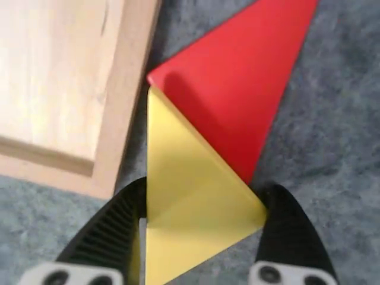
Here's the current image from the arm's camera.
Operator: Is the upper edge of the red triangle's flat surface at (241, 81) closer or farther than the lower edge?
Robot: Closer.
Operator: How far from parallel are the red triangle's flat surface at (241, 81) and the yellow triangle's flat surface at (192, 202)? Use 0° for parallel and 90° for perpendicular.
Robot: 3 degrees.
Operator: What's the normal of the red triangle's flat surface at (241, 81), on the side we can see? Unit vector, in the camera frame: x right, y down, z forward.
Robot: (0.00, 0.40, -0.92)
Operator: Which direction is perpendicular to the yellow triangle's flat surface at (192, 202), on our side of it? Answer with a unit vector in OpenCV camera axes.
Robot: (-0.04, 0.43, -0.90)
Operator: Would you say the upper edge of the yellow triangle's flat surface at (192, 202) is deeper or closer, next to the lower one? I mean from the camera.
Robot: Closer.
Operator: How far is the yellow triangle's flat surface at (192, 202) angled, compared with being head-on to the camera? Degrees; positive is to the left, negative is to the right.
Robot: 2
